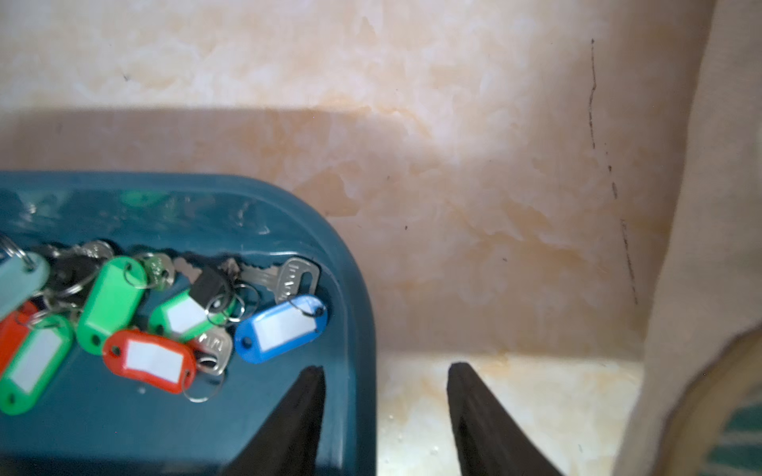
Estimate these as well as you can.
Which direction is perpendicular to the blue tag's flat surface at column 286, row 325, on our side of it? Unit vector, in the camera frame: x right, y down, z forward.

[-0.04, -0.10, -0.99]

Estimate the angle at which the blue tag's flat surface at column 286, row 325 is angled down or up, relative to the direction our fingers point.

up by 33 deg

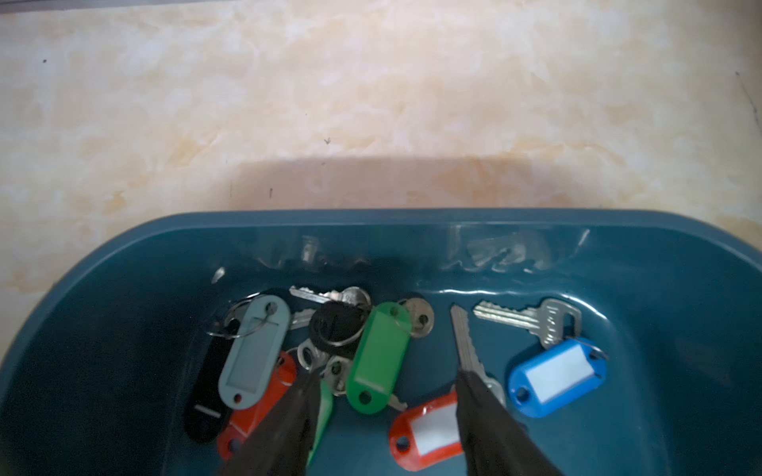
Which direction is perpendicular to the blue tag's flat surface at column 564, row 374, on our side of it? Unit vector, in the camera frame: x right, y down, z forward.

[-0.02, -0.23, -0.97]

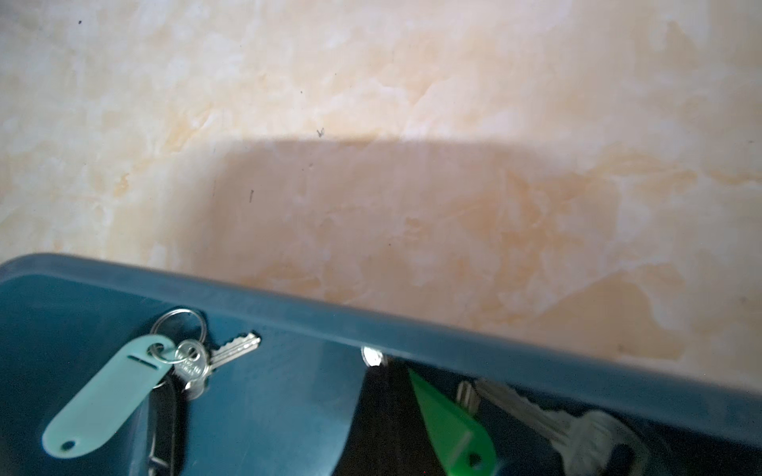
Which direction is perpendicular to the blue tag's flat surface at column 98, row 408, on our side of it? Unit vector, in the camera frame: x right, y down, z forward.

[0.65, 0.09, -0.75]

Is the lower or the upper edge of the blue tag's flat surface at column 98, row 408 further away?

lower

